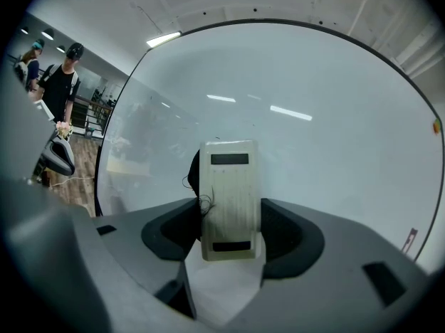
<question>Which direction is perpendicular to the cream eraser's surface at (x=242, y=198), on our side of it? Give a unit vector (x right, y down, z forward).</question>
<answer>[-0.07, -0.09, -0.99]</answer>
